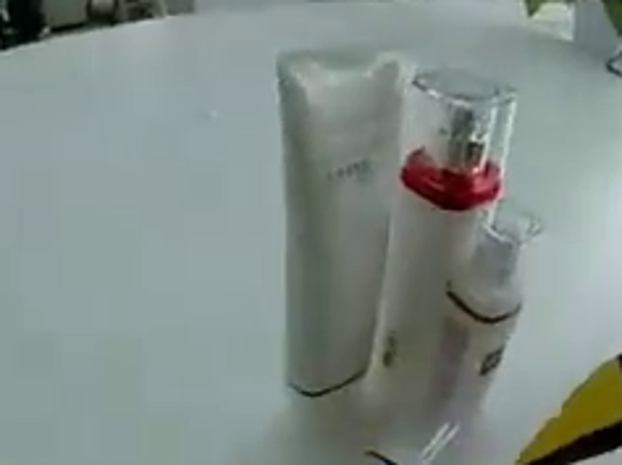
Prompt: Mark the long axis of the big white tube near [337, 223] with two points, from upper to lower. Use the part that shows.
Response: [352, 51] and [317, 396]

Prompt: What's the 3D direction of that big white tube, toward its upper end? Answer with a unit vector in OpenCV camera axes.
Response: (0.07, -0.87, -0.49)

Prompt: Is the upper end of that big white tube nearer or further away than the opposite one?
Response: Nearer.

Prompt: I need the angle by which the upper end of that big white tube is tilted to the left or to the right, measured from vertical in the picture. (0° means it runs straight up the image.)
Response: Right by 6°.

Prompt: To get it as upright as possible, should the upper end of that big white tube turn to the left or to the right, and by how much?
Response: Turn it left by 1°.

